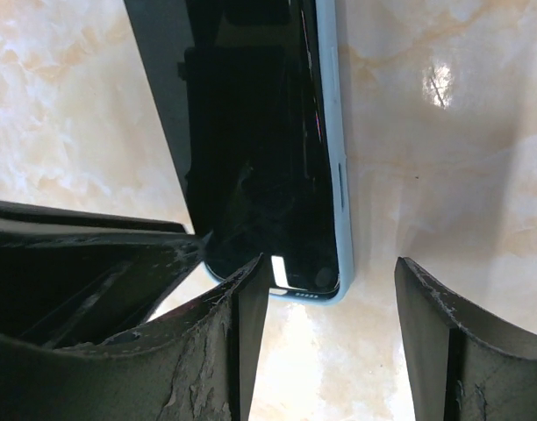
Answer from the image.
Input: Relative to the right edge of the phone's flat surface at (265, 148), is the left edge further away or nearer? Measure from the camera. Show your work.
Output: Normal (right, down, forward): [-0.46, 0.37, -0.80]
Result: further away
